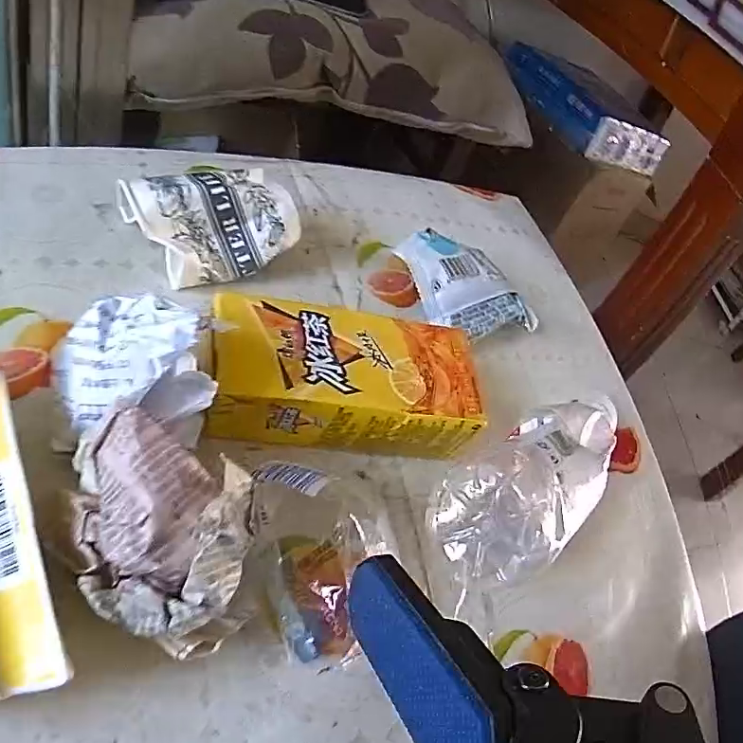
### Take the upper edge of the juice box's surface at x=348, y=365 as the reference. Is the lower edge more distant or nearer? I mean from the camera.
nearer

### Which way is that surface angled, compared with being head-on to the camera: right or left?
right

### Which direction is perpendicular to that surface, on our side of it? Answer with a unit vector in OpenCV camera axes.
[0.44, -0.56, -0.70]

